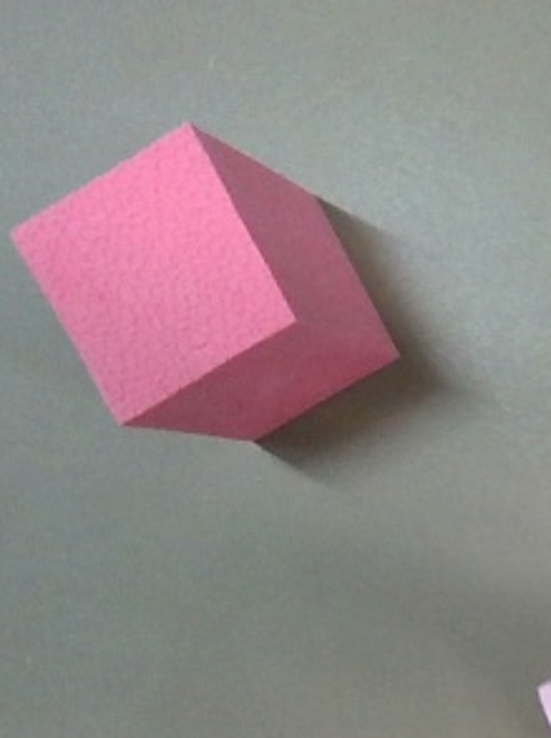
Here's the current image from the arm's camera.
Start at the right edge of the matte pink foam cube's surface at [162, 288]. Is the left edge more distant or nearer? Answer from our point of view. more distant
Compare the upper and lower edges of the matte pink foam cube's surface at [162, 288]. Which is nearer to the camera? the lower edge
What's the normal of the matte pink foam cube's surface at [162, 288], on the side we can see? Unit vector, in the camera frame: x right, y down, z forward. [-0.52, -0.10, -0.85]
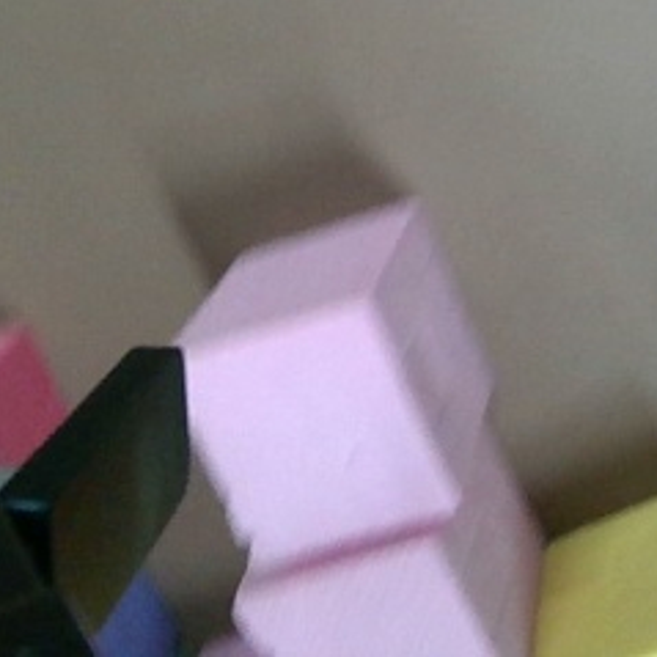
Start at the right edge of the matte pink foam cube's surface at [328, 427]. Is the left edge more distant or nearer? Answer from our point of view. more distant
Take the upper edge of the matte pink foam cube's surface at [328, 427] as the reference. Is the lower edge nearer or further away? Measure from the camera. further away
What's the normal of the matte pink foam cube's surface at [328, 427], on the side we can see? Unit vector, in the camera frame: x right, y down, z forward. [-0.25, 0.50, -0.83]
